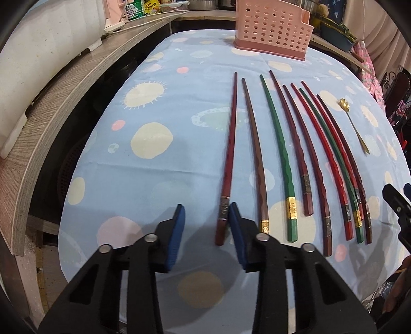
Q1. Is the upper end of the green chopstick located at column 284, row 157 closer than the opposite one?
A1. no

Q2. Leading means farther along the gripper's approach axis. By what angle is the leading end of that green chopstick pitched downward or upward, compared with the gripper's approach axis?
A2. upward by 47 deg

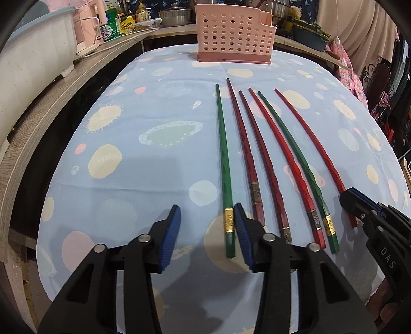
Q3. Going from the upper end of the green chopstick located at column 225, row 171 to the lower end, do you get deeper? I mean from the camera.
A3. no

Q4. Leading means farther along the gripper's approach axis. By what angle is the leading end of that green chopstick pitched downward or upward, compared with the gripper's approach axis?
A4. upward by 42 deg

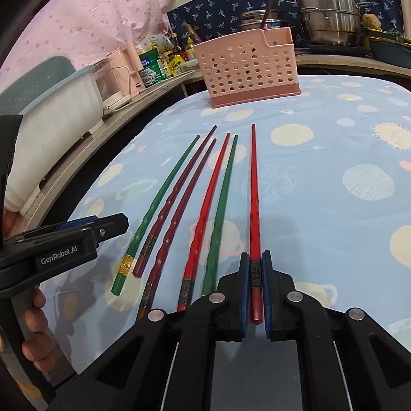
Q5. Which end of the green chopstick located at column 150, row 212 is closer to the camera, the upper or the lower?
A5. the lower end

